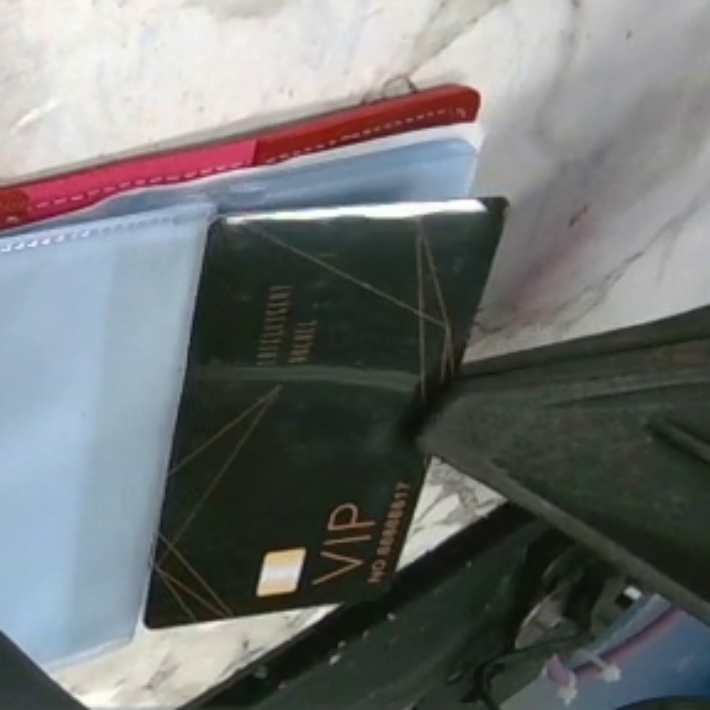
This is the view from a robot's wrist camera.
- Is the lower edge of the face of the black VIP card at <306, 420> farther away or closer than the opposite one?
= farther away
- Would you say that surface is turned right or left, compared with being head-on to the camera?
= right
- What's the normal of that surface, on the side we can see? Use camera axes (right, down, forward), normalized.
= [0.52, 0.46, -0.72]
